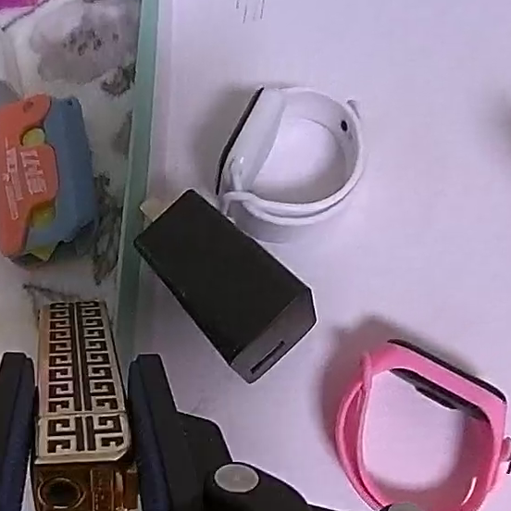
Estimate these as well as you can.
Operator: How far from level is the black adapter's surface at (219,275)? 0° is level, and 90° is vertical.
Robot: 7°
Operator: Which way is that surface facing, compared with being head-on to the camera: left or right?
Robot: left
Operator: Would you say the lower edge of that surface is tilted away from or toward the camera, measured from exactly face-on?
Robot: toward
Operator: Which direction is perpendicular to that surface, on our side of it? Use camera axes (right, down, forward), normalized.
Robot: x=-0.18, y=-0.40, z=-0.90
